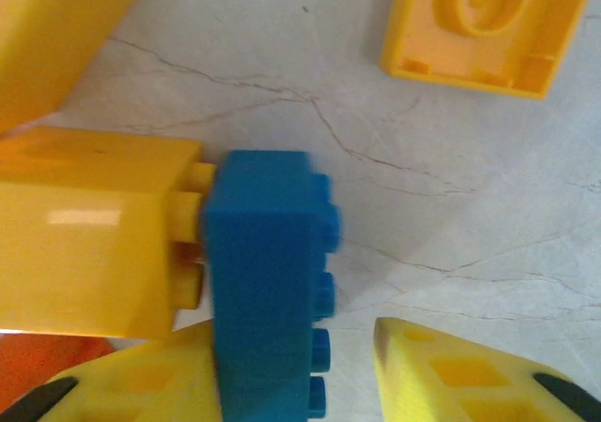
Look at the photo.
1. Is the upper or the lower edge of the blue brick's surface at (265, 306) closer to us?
The upper edge
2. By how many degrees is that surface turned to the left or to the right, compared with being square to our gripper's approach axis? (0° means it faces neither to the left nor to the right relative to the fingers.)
2 degrees to the right
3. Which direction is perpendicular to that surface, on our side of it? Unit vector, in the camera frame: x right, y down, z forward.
[0.04, 0.46, -0.89]
